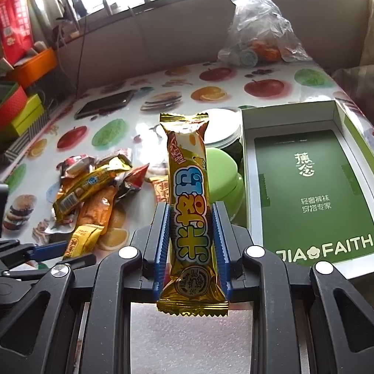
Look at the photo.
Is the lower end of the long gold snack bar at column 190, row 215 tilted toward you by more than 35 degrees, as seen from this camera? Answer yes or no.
no
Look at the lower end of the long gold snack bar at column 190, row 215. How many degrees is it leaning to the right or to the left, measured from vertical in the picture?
to the right by 2 degrees
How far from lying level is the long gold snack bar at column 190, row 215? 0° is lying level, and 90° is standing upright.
18 degrees
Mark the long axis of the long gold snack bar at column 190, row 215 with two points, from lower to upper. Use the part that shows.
column 194, row 317 and column 186, row 112
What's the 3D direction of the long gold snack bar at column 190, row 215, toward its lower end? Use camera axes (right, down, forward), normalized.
(0.03, 0.91, -0.41)
